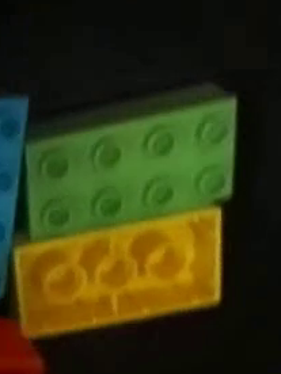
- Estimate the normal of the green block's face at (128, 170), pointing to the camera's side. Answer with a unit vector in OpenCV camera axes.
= x=0.39, y=0.21, z=-0.90
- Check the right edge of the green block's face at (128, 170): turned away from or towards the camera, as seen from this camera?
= away
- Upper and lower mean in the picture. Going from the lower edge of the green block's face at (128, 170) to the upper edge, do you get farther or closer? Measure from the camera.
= closer
